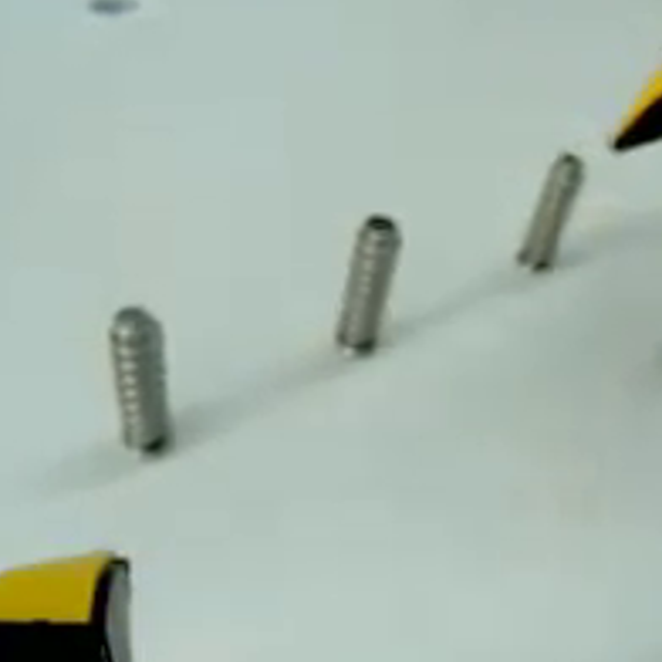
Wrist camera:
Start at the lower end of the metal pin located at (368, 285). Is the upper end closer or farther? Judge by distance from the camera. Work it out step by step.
Ends: upper (384, 217); lower (352, 353)
Axis, lower to upper (right, down, forward): [0.13, -0.68, -0.72]
Result: closer
